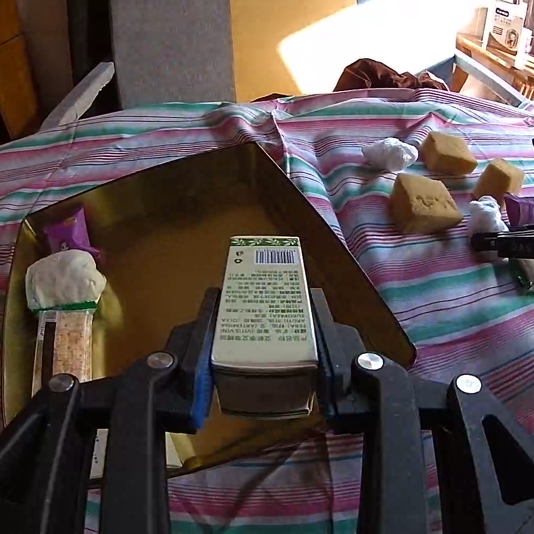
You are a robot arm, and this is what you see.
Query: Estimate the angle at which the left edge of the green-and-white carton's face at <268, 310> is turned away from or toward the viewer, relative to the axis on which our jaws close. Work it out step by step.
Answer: Normal (right, down, forward): [-0.02, -0.80, -0.60]
Line between the fingertips: [1.00, 0.00, 0.03]
Result: away from the viewer by 3°
